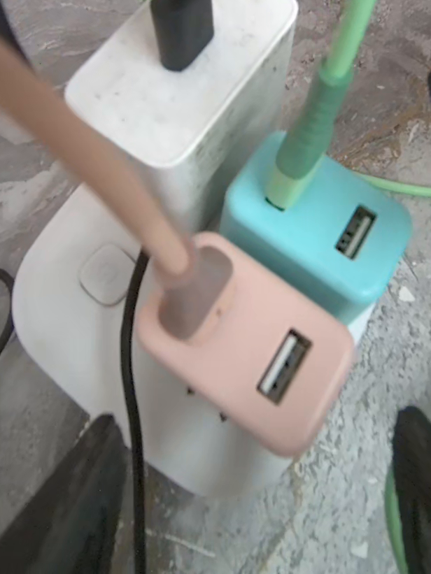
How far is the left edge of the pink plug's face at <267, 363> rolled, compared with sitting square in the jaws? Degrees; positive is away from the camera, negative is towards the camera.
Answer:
-5
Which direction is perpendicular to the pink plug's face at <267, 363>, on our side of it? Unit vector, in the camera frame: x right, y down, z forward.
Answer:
(0.01, -0.21, -0.98)
